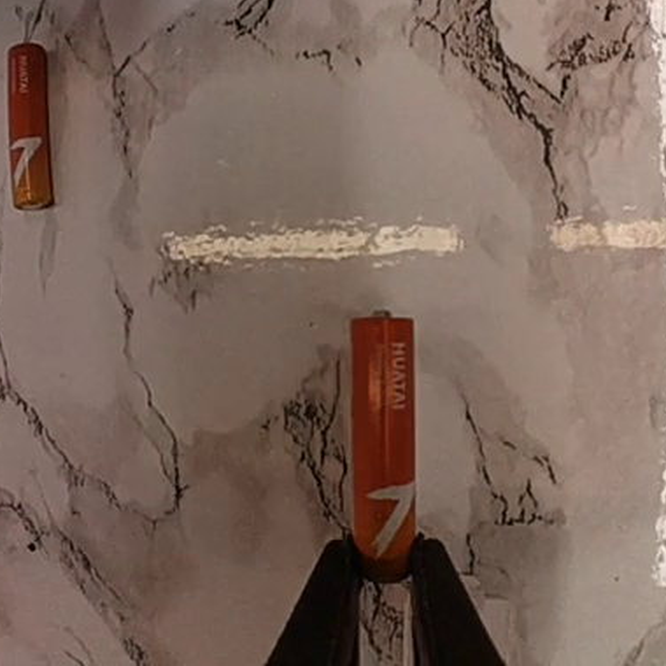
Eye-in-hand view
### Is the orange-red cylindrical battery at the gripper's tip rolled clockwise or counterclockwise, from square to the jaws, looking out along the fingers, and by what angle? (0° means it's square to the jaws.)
2 degrees clockwise.

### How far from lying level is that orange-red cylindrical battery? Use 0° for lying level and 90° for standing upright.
10 degrees.

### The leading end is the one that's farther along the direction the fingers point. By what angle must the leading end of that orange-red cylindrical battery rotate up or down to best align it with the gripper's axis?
Turn it 56 degrees down.

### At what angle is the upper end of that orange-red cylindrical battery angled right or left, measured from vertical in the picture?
1 degree right.

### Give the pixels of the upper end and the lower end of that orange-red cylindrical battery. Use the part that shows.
x=386, y=314 and x=382, y=581

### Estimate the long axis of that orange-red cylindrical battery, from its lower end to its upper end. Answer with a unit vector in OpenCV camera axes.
x=0.02, y=-1.00, z=0.05

